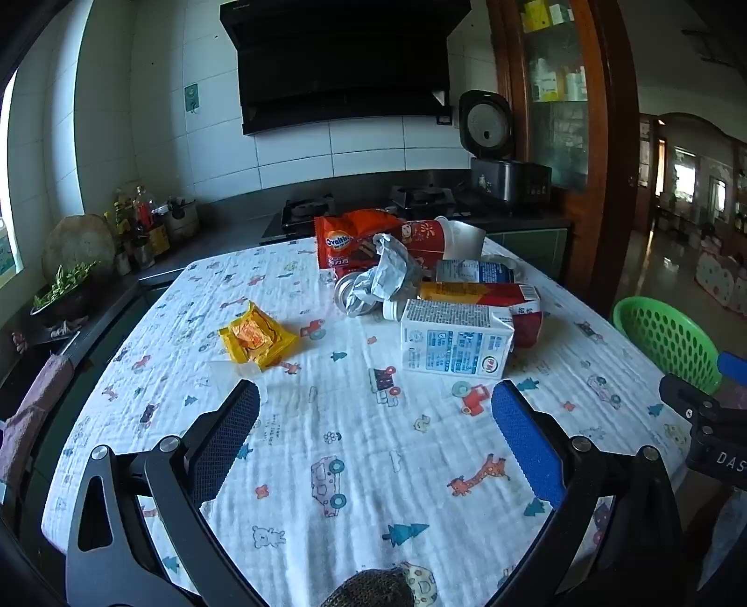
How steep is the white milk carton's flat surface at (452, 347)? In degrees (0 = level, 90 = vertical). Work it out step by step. Normal (right, down, forward): (-0.26, 0.52, -0.82)
Up: (-0.09, -0.86, -0.50)
Result: 89 degrees.
